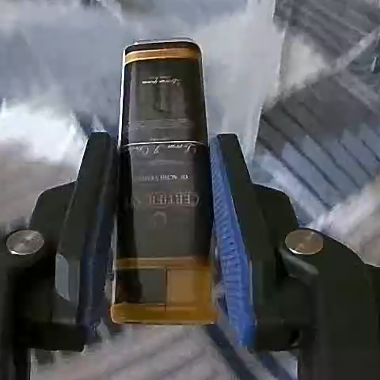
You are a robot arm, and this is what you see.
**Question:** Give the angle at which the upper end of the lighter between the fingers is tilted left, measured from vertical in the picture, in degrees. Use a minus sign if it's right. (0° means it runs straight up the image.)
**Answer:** 1

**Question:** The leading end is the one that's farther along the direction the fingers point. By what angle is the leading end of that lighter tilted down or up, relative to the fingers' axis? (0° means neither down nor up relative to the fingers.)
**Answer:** Up by 35 degrees

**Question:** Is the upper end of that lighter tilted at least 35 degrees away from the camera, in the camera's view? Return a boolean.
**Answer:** False

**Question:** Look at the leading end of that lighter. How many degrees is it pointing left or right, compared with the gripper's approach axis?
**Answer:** Left by 1 degree

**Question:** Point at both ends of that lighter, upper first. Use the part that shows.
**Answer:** <160, 40> and <167, 325>

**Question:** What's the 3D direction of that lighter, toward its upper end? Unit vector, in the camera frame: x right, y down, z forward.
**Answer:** [-0.05, -0.93, 0.36]

